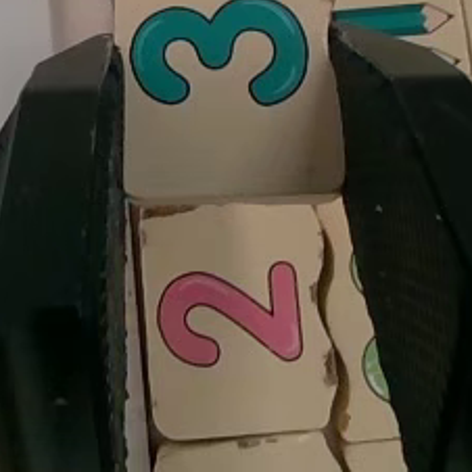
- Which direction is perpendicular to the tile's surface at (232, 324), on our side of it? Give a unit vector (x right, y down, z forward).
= (0.08, 0.11, -0.99)
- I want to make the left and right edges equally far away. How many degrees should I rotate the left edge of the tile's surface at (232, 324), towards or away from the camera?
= Turn it away from the camera by 4°
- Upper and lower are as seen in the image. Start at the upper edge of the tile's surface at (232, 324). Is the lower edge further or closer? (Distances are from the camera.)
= Further
